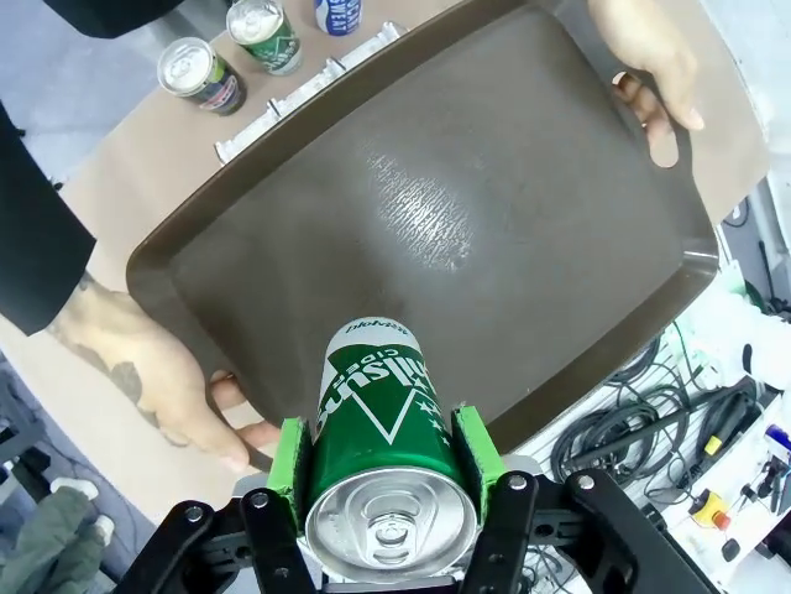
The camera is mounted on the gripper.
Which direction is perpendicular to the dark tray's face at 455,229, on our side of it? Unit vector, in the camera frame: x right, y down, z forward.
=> [0.08, 0.22, -0.97]
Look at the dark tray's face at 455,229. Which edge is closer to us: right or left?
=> The left edge
